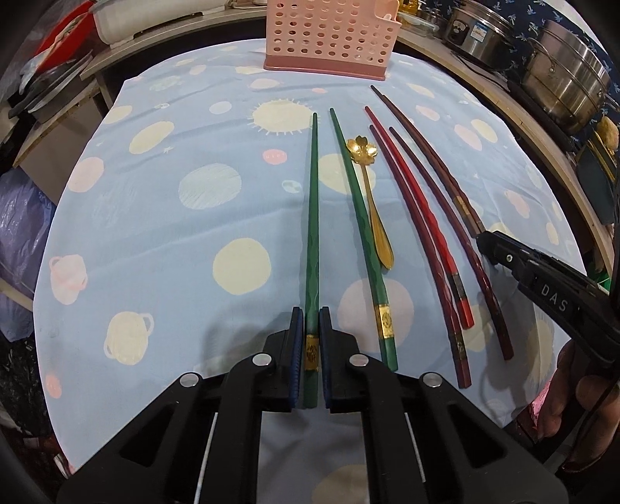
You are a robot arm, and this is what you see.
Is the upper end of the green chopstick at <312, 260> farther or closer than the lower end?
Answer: farther
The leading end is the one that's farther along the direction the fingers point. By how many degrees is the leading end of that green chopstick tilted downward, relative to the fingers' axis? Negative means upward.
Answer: -47
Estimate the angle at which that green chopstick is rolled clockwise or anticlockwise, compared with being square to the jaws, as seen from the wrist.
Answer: 2° clockwise
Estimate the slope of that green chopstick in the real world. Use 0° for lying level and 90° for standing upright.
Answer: 2°
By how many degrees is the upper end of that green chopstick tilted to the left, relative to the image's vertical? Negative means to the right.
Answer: -1
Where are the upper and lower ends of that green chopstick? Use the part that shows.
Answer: <315, 113> and <309, 407>
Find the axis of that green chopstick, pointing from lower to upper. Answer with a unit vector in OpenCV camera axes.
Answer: x=0.02, y=-0.89, z=0.46
